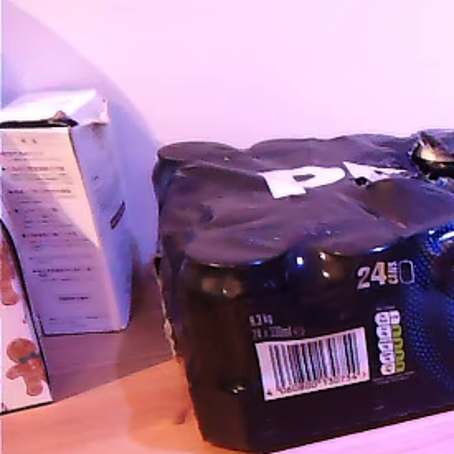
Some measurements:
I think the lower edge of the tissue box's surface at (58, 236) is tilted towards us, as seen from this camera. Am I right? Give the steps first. Normal (right, down, forward): [-0.05, 0.38, -0.92]
Result: No.
